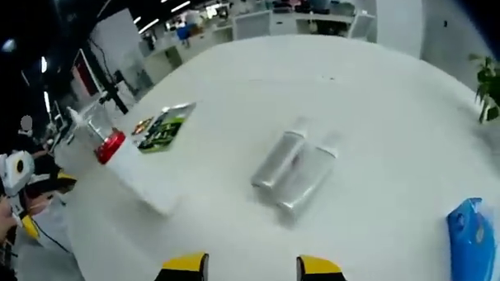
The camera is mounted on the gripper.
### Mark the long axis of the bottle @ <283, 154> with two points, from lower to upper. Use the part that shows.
<257, 188> and <308, 119>

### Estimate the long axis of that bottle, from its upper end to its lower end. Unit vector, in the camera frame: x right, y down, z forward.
[-0.58, 0.65, -0.48]

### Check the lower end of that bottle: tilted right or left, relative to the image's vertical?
Left.

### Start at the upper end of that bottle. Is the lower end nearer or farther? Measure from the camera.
Nearer.

